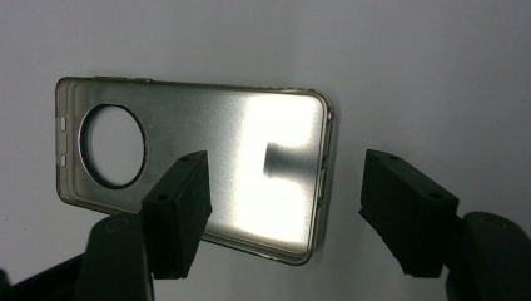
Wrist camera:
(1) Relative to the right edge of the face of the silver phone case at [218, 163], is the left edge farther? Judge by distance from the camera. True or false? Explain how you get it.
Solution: Normal (right, down, forward): x=-0.37, y=0.09, z=-0.93
Result: true
